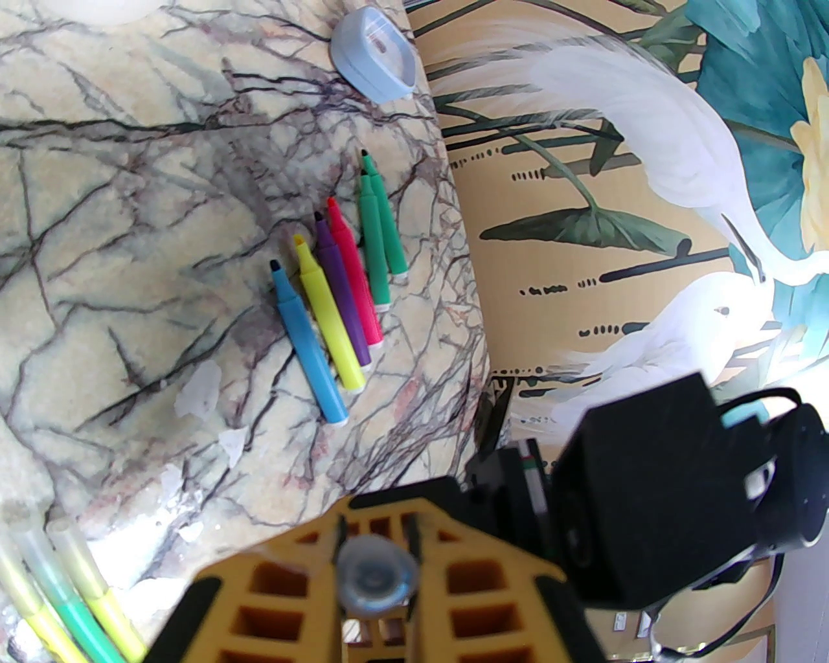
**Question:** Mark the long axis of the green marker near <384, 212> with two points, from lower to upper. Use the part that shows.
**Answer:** <401, 276> and <367, 148>

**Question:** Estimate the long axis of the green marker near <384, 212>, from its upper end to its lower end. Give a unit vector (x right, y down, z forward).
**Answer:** [0.23, 0.93, 0.30]

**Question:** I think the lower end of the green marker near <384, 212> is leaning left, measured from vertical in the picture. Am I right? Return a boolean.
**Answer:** False

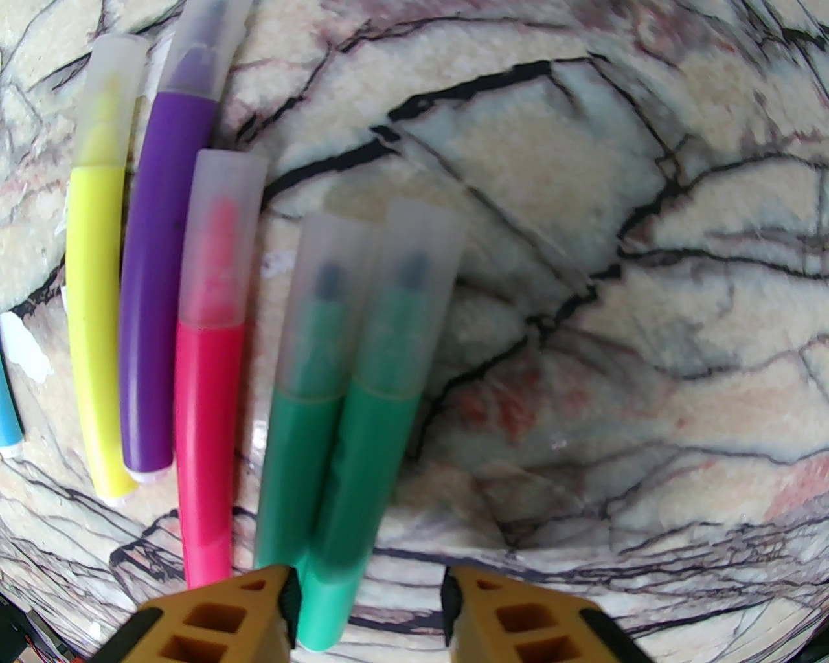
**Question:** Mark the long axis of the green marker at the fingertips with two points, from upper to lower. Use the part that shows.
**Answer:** <435, 206> and <310, 650>

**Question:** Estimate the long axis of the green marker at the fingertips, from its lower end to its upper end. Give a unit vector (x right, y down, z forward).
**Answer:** [0.26, -0.94, -0.21]

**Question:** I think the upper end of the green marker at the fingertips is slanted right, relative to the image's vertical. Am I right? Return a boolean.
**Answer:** True

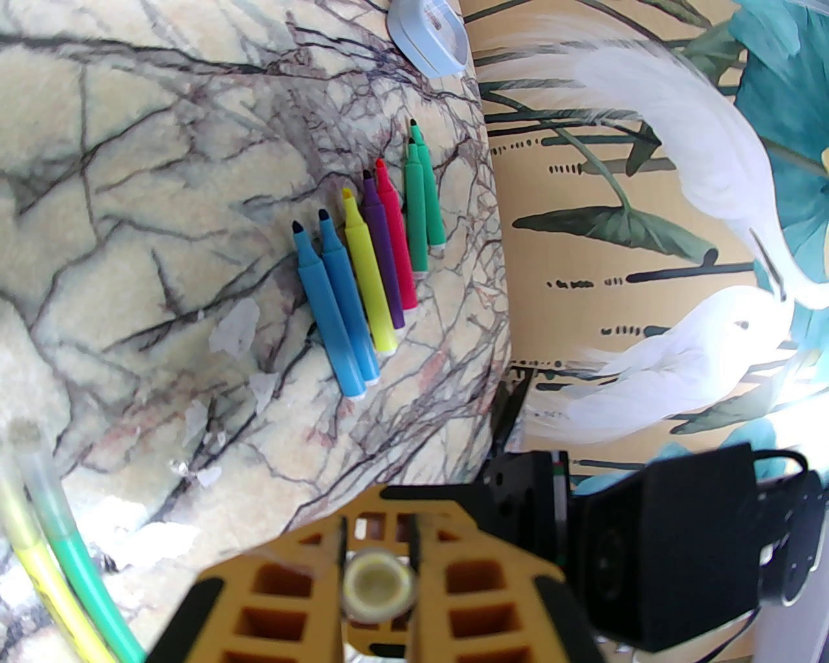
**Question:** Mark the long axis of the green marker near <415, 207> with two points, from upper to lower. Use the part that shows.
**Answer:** <411, 138> and <419, 277>

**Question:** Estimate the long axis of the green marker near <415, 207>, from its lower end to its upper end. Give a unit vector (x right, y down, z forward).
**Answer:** [-0.04, -1.00, -0.08]

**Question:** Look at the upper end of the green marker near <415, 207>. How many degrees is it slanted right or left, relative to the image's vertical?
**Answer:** 3 deg left

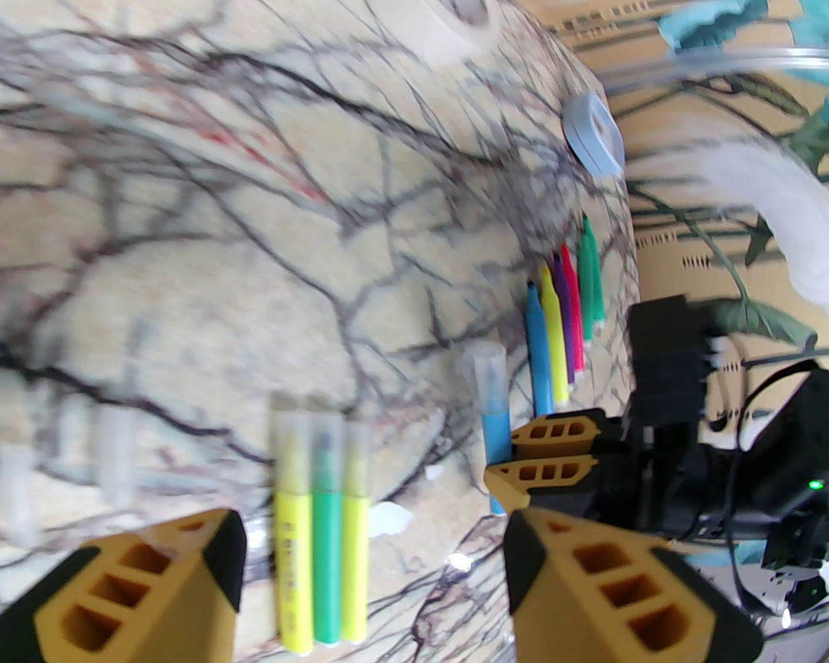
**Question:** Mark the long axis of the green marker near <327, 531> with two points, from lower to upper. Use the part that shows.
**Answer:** <328, 645> and <329, 412>

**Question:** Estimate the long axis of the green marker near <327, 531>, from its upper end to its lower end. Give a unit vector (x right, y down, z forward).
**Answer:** [-0.03, 1.00, -0.07]

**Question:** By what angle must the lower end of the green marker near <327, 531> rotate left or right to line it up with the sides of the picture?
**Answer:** 0 deg

